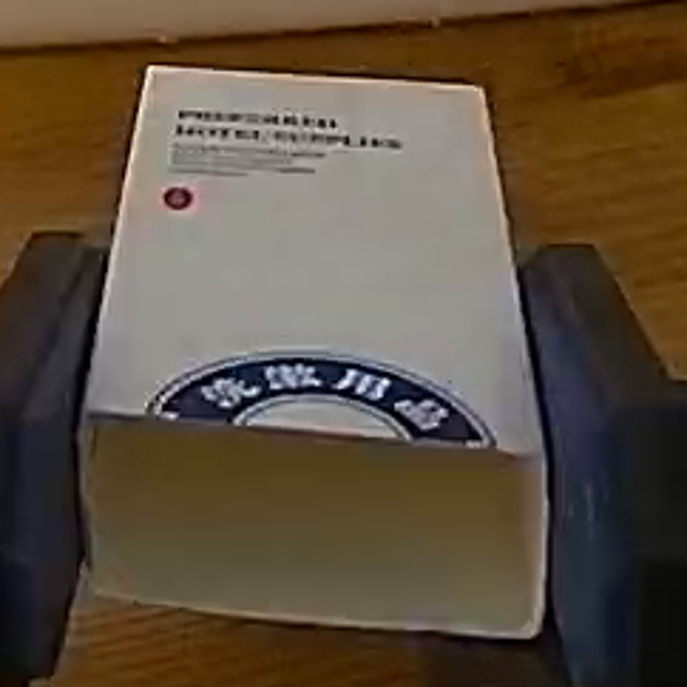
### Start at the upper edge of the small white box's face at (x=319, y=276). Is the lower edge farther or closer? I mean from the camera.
closer

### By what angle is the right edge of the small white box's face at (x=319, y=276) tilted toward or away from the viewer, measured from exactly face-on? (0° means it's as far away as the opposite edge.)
5 deg away

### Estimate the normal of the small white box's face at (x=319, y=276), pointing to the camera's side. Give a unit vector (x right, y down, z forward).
[0.05, -0.77, -0.64]

